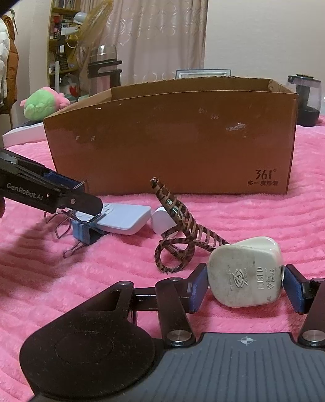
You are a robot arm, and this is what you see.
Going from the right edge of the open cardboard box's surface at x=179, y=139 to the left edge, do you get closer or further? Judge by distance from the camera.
further
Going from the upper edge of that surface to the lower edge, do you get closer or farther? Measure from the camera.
farther
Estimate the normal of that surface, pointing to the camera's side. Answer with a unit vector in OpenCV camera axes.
(-0.25, 0.57, -0.78)
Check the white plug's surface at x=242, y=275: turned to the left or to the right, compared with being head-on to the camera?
left
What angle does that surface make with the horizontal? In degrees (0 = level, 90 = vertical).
59 deg
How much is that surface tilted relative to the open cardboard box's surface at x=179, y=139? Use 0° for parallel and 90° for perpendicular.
39 deg
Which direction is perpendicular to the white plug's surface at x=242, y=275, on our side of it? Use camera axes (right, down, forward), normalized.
(-0.58, 0.00, -0.82)
